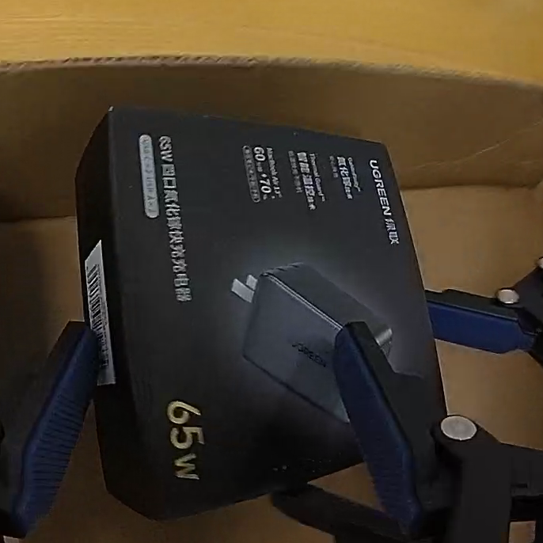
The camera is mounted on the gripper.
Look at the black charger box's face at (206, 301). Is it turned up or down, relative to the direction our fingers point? up
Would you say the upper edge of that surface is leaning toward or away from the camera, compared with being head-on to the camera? away
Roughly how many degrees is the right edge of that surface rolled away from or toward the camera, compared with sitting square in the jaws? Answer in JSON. {"direction": "away", "degrees": 26}
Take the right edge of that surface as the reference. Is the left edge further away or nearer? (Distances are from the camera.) nearer
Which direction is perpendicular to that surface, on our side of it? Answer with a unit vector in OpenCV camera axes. (0.54, -0.25, -0.81)
